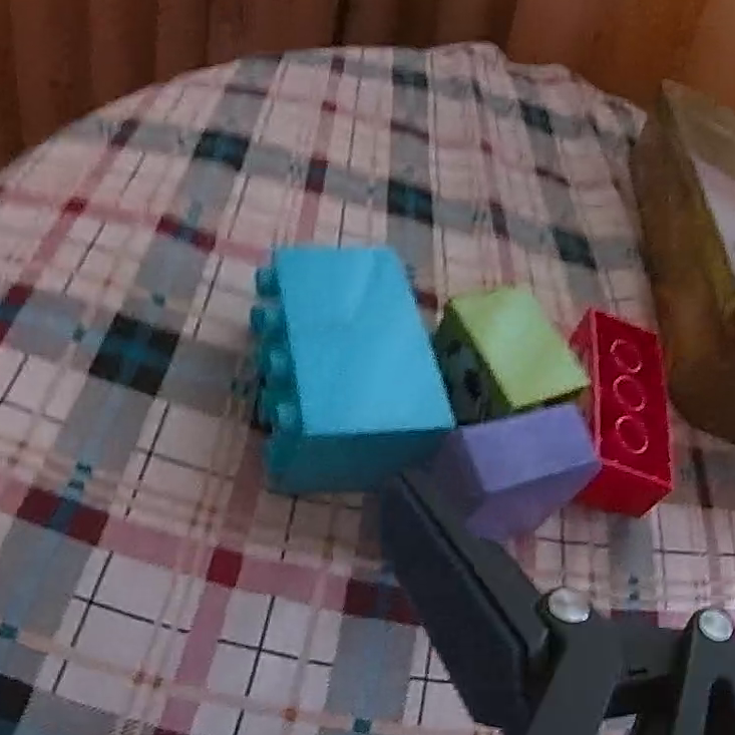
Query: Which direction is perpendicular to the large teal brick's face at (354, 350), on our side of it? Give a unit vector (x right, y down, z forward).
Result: (0.26, -0.60, -0.75)
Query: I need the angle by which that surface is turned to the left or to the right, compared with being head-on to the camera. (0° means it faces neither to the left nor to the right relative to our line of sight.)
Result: To the right by 18°.
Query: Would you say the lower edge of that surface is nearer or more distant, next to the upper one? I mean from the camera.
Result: Nearer.
